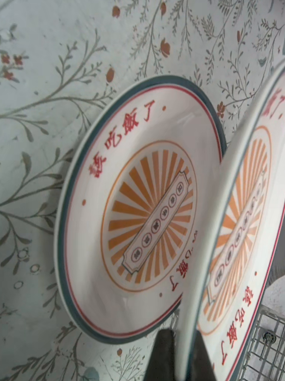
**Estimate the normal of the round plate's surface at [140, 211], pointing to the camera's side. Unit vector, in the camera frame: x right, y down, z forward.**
[0.72, 0.20, -0.66]

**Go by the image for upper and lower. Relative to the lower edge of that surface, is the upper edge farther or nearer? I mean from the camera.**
nearer

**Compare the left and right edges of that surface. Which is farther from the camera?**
right

